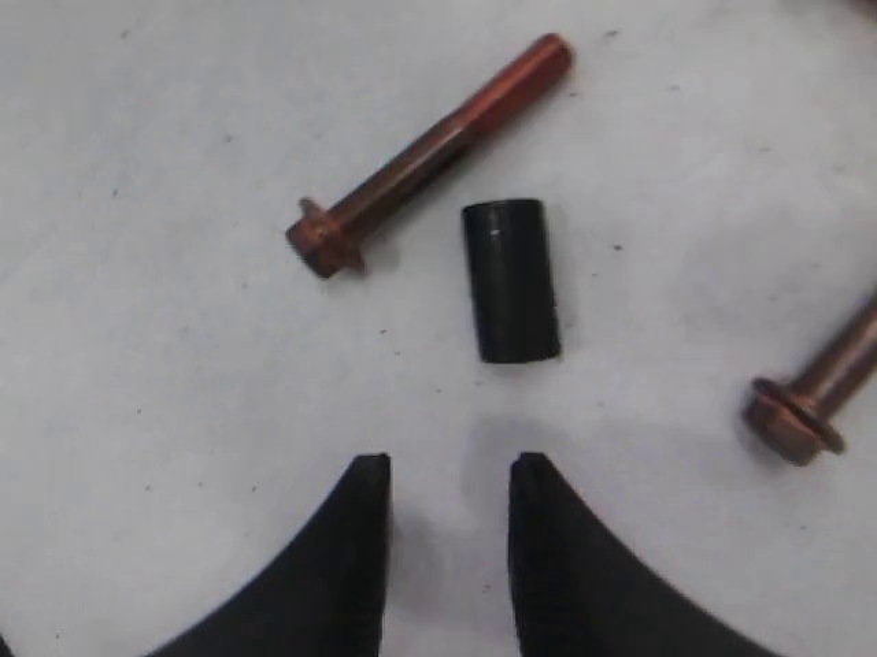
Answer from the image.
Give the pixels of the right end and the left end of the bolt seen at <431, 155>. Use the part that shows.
<566, 45> and <303, 259>
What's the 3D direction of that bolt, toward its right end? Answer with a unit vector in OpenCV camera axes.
(0.78, -0.62, -0.09)
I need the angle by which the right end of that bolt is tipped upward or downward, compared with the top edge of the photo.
39 degrees upward.
